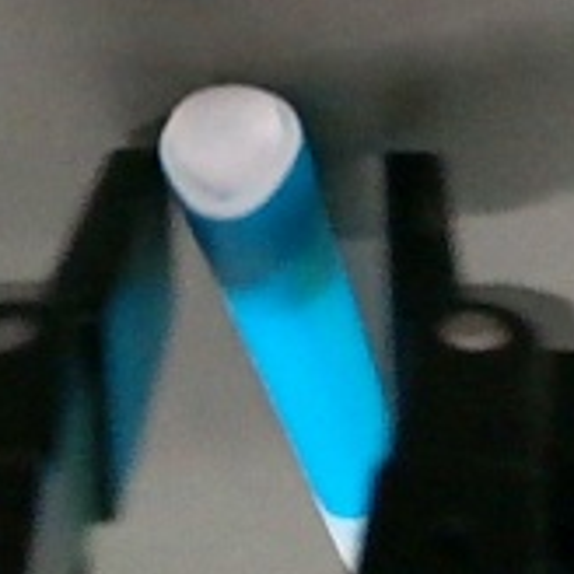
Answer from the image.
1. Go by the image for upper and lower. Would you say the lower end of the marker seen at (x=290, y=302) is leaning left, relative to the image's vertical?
No
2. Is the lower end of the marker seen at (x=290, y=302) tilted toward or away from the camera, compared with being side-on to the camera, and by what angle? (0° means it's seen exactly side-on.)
55 degrees away
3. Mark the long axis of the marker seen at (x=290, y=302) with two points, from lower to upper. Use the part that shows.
(x=379, y=543) and (x=211, y=84)
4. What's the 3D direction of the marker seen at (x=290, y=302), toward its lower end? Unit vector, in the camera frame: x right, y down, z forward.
[0.22, 0.56, 0.80]
